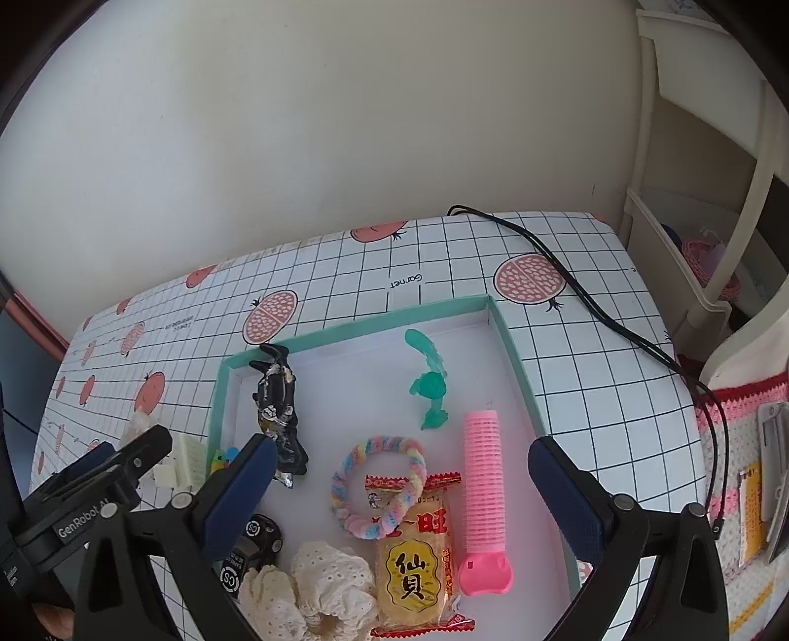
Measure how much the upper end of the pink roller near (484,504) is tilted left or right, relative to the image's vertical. 0°
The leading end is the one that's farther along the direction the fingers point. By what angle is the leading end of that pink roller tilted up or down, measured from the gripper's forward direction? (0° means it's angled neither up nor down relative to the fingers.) Up by 39°
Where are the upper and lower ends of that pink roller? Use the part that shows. (481,411) and (482,595)
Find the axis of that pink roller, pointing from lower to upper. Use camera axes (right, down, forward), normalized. (0.07, -0.75, 0.65)
